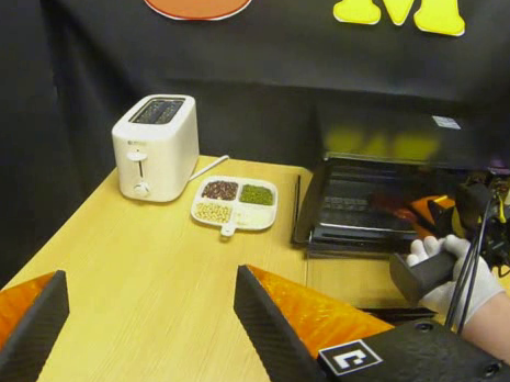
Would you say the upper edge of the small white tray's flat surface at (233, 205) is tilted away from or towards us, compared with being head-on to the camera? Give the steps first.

Normal (right, down, forward): [0.09, -0.74, -0.66]
Result: away

